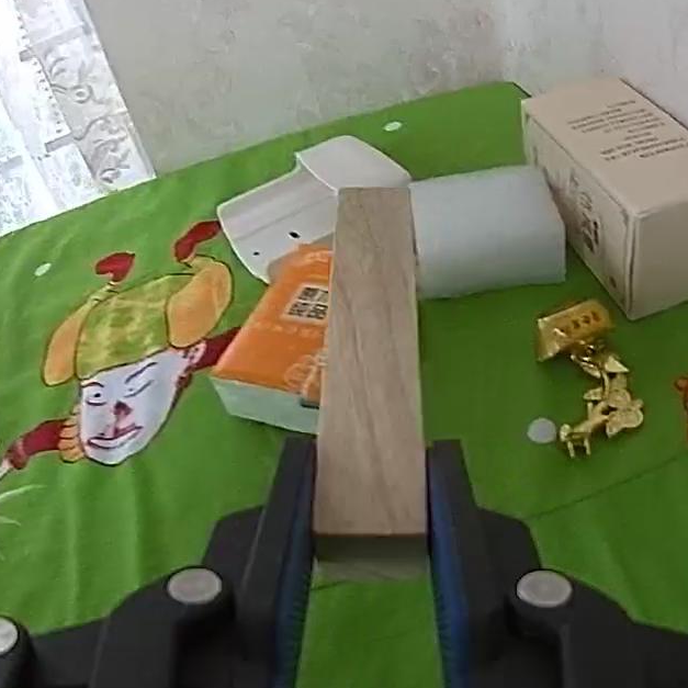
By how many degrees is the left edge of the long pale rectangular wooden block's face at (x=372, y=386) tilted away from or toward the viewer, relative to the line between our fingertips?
Away by 2 degrees.
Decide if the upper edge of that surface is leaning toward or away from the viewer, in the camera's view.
Away.
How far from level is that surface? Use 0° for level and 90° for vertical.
9 degrees.
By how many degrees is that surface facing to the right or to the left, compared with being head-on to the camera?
Left by 3 degrees.
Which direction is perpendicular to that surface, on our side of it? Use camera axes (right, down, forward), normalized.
x=-0.07, y=-0.66, z=-0.75
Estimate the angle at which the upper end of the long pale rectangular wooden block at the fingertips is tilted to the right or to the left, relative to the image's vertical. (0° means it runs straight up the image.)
0 degrees.
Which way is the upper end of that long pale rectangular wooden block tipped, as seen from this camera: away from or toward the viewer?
Away.
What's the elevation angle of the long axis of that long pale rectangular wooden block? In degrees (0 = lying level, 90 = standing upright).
2 degrees.
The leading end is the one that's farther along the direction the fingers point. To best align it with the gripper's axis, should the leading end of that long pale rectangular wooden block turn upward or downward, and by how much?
Turn it down by 30 degrees.
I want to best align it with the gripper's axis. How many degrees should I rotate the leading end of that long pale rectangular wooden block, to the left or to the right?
0 degrees.
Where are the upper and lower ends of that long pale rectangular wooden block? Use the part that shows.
(x=370, y=187) and (x=372, y=576)
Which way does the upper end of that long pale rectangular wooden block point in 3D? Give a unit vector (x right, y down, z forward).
x=0.02, y=-0.75, z=0.66
